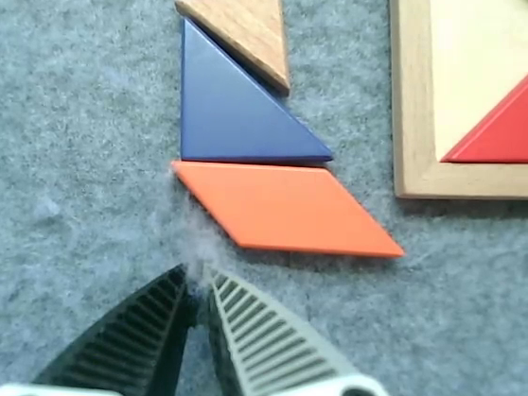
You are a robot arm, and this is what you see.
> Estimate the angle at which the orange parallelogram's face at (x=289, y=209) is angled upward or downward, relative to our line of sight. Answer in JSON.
{"direction": "up", "degrees": 7}
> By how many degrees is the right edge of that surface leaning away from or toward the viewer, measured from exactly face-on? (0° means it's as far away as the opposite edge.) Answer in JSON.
{"direction": "away", "degrees": 6}
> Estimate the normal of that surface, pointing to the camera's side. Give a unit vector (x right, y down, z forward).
[0.04, -0.14, -0.99]
